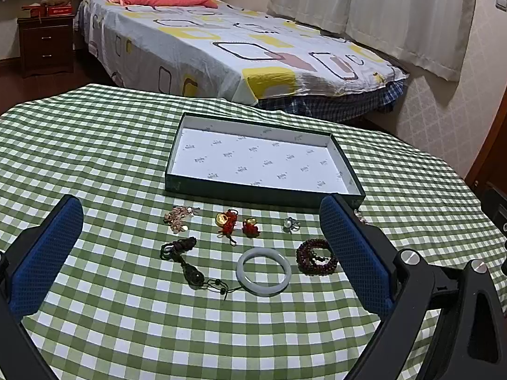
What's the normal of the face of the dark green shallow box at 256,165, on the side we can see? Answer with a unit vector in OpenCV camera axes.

(0.22, -0.74, -0.64)

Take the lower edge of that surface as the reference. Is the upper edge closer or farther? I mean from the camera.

Farther.

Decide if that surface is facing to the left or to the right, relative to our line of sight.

To the right.

